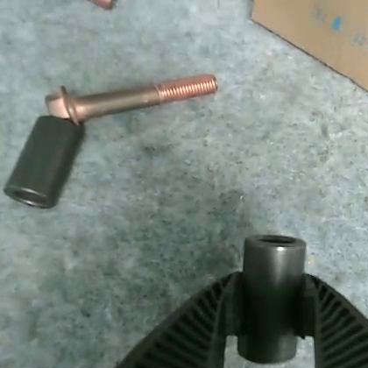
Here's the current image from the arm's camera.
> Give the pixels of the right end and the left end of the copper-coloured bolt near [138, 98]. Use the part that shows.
[217, 82] and [49, 115]
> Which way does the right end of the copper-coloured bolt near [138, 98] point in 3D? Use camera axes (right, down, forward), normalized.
(0.92, -0.31, 0.24)
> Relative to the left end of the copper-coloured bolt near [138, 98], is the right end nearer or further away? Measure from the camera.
Further away.
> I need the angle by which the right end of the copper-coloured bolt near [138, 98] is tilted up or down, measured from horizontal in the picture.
Up by 11°.
